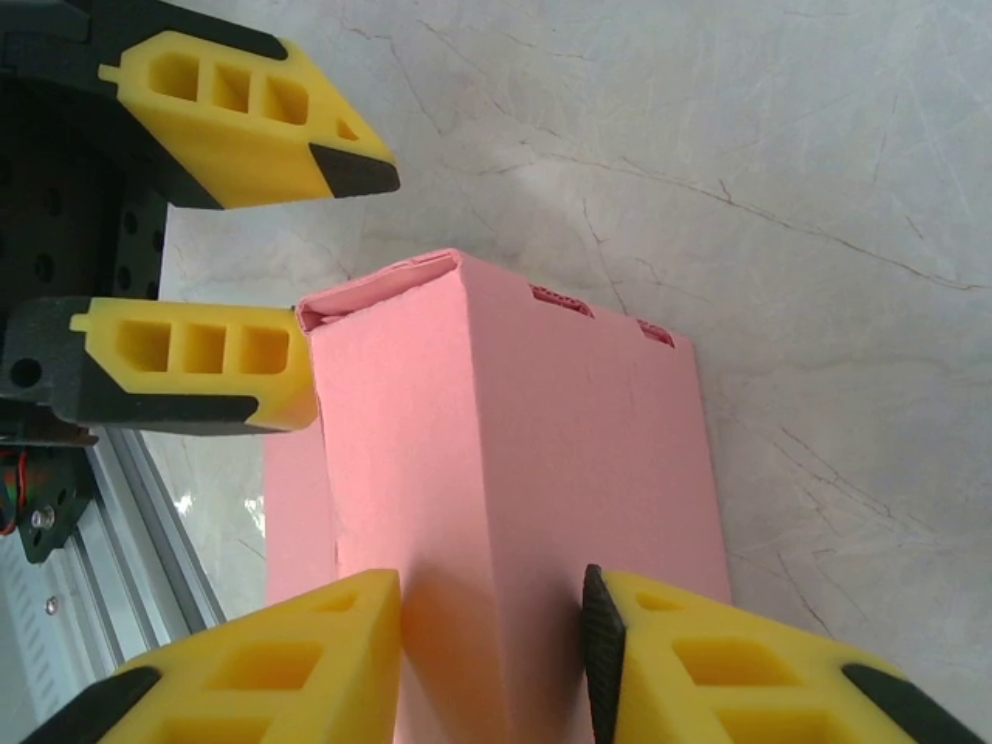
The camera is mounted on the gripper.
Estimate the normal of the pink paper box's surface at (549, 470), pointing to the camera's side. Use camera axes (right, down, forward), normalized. (0.80, -0.20, -0.57)
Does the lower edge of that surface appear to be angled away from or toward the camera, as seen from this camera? toward the camera
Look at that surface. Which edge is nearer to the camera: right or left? the left edge
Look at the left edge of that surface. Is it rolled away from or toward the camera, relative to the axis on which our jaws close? toward the camera
